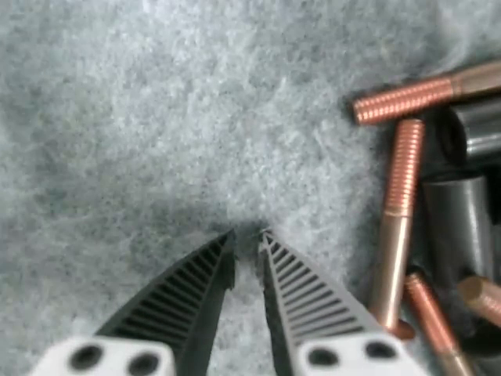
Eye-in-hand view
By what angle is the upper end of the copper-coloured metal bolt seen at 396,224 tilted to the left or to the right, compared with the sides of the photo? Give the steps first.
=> Ends: upper 410,119; lower 382,331
Result: 8 degrees to the right
